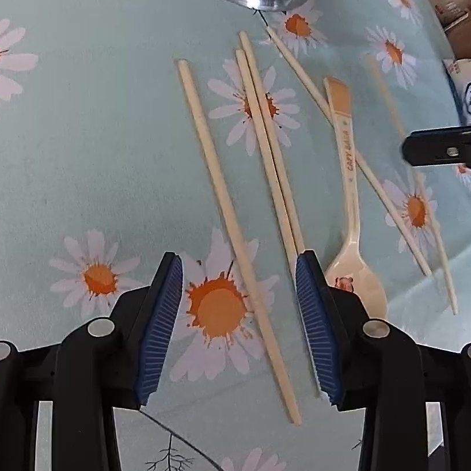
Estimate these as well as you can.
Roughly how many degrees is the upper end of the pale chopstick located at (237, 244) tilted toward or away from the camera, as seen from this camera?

4 degrees toward the camera

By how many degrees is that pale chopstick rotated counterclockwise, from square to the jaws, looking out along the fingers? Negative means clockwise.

19

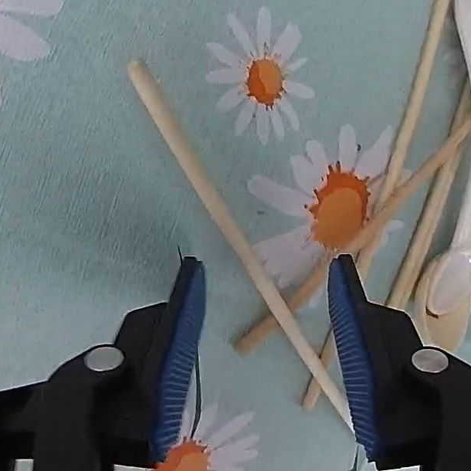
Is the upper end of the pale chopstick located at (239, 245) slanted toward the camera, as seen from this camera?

yes

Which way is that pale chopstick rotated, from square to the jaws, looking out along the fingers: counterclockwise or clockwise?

counterclockwise

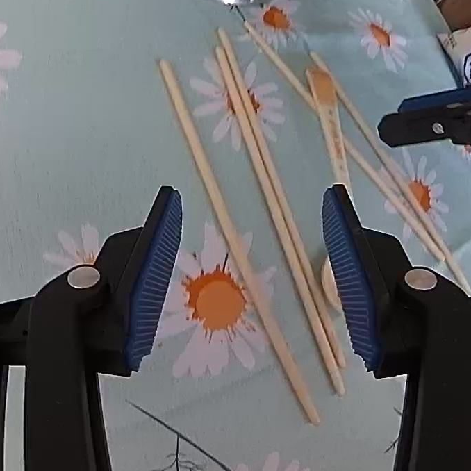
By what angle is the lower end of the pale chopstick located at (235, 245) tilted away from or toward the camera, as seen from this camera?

2 degrees toward the camera

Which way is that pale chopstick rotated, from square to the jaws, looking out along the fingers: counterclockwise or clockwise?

counterclockwise

